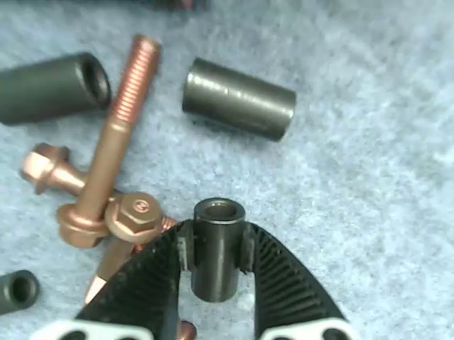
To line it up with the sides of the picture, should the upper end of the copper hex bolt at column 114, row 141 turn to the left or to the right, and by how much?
Turn it 21 degrees left

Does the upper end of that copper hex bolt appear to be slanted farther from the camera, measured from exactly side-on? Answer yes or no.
No

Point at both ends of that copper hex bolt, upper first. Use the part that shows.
column 152, row 40 and column 74, row 246

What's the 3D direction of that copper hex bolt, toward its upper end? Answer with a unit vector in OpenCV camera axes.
(0.43, -0.87, -0.26)

